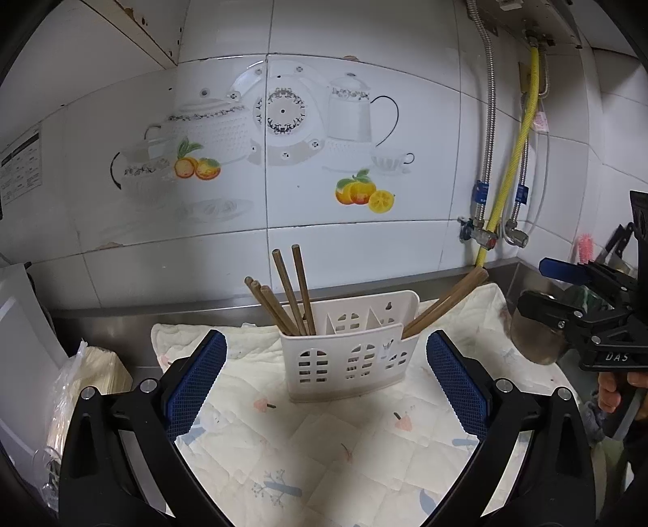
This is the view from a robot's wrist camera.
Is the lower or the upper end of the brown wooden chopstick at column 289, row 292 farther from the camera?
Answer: lower
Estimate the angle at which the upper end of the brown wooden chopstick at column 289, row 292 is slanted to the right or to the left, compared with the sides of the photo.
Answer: left by 18 degrees
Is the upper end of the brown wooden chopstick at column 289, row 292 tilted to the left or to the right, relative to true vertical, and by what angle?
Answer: left by 12 degrees
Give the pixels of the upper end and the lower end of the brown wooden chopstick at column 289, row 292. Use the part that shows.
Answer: column 275, row 249 and column 304, row 335
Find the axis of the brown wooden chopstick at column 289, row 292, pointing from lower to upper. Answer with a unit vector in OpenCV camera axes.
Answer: (-0.18, -0.83, -0.52)
